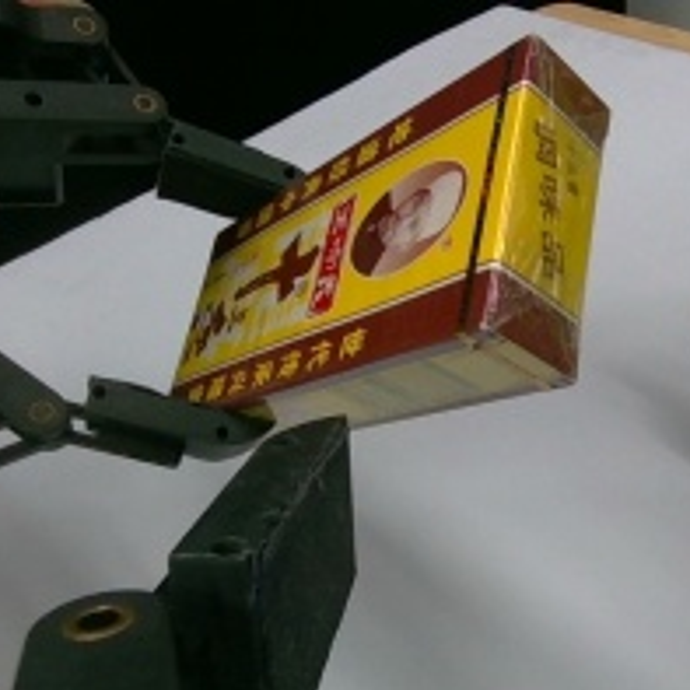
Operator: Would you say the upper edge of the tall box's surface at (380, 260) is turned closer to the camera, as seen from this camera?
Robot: no
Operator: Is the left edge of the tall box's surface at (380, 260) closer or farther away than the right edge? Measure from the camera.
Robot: farther away
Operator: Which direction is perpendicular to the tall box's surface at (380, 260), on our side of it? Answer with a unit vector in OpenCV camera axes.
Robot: x=-0.79, y=-0.38, z=-0.47
